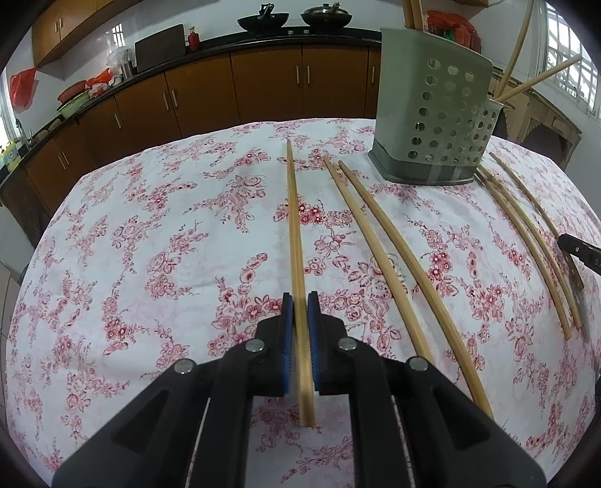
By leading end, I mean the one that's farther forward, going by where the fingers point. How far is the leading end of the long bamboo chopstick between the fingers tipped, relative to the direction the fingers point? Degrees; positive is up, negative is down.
36

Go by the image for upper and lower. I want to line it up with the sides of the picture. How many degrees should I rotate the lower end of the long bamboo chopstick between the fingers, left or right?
Turn it 4° left.

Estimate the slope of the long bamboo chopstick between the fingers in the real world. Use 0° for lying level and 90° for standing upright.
0°.

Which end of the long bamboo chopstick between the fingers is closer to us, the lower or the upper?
The lower end.

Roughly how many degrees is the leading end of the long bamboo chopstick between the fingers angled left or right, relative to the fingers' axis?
4° left.

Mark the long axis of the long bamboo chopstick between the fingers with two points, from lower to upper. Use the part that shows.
(307, 428) and (289, 140)

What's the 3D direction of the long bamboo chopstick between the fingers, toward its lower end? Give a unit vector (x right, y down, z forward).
[0.06, 0.78, -0.63]

